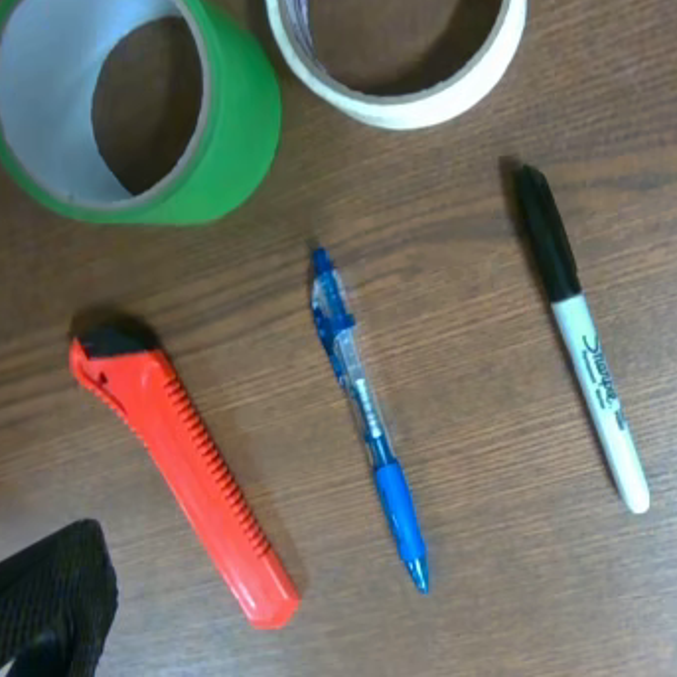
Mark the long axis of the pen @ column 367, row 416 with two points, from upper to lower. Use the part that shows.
column 309, row 251 and column 428, row 592
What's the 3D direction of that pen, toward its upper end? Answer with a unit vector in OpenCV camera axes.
[-0.33, -0.95, -0.02]
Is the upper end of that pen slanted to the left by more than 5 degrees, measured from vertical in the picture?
Yep
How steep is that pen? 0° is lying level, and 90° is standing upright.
1 degree
